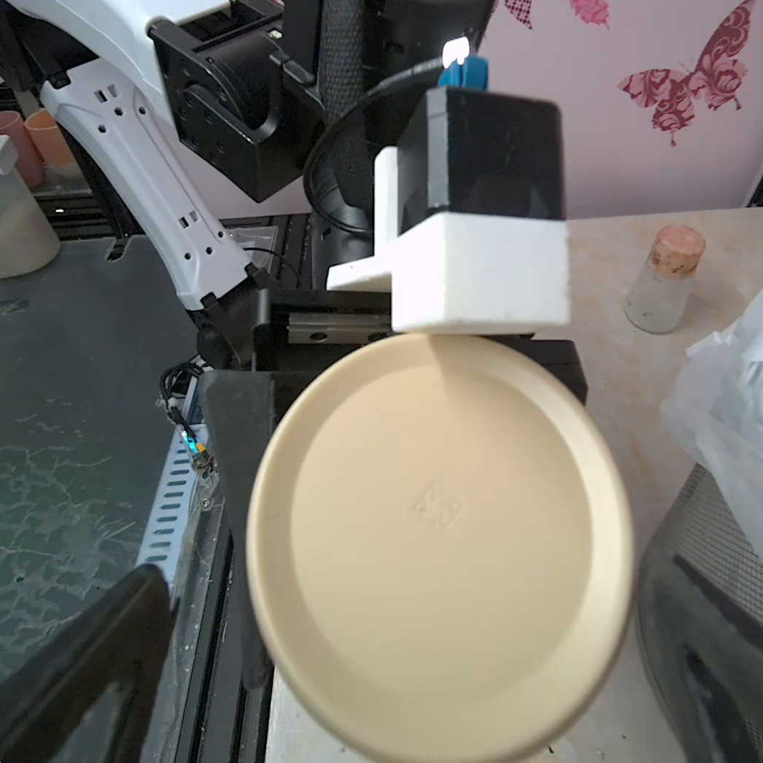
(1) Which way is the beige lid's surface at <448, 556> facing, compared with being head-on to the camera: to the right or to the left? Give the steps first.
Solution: Normal (right, down, forward): x=0.08, y=-0.41, z=-0.91
Result: to the right
